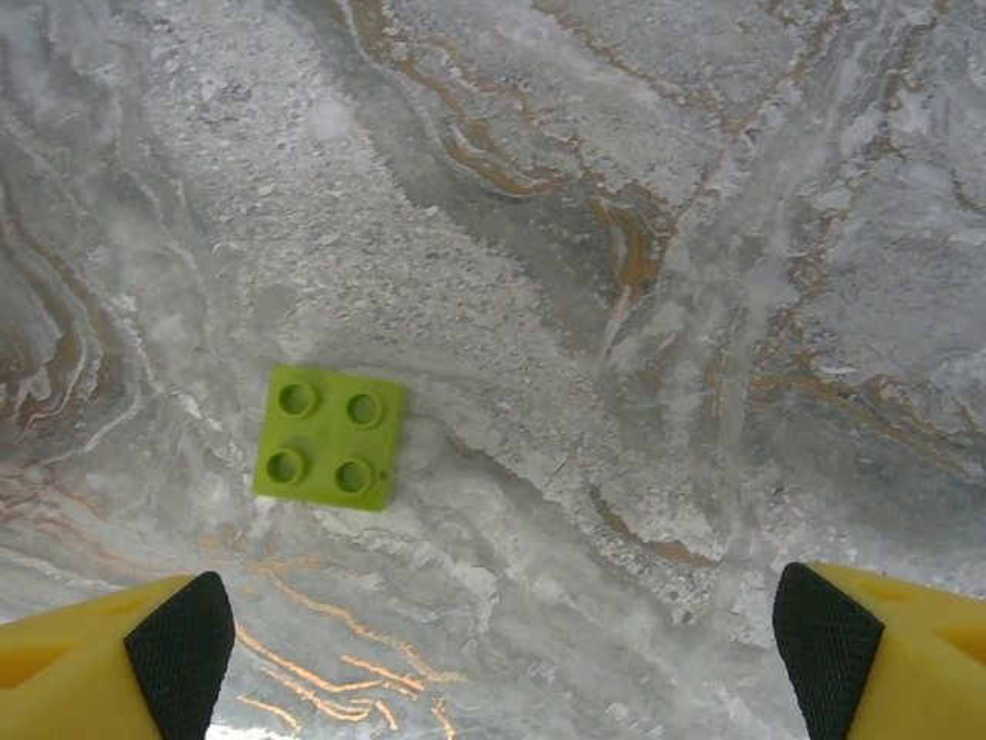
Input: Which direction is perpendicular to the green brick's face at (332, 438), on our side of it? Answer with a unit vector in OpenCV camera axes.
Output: (0.03, -0.09, -1.00)
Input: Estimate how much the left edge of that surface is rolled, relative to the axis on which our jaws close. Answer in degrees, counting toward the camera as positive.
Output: 2
